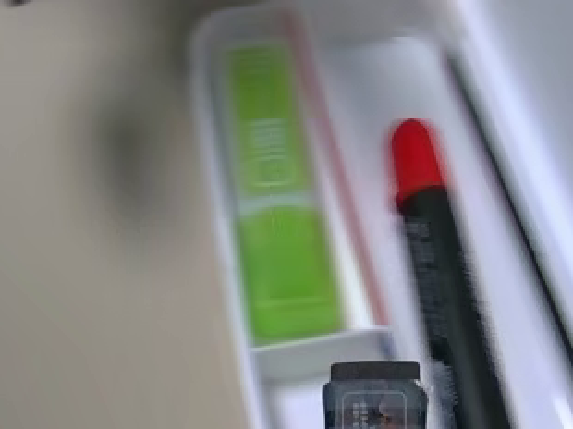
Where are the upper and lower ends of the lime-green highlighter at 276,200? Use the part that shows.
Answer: 254,44 and 296,339
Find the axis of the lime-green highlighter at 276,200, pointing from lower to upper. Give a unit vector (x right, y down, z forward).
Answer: (-0.11, -0.76, 0.64)
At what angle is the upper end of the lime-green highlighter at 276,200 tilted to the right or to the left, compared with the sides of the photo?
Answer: 8° left
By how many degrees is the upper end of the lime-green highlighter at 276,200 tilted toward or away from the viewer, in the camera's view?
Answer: 43° away
